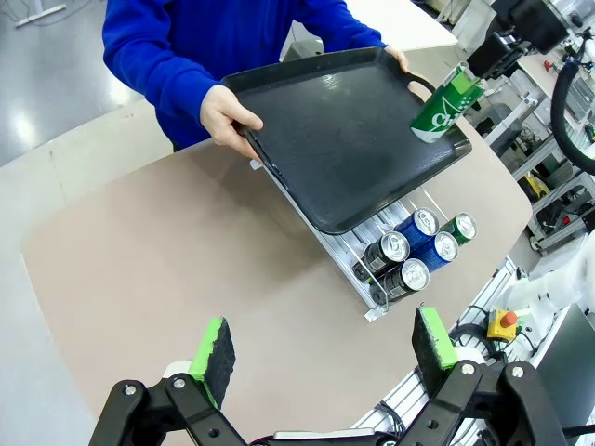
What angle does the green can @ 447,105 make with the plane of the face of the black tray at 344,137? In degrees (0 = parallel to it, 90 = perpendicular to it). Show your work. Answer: Ends: lower 418,137; upper 476,72
Axis, upper to lower (right, down, forward): [-0.19, 0.33, 0.93]
Other normal: [0.26, -0.40, -0.88]
Result: 84 degrees
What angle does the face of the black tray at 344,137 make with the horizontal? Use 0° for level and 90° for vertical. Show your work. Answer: Normal (right, down, forward): [0.26, -0.40, -0.88]
Up: [0.26, -0.42, -0.87]
Result: 2 degrees
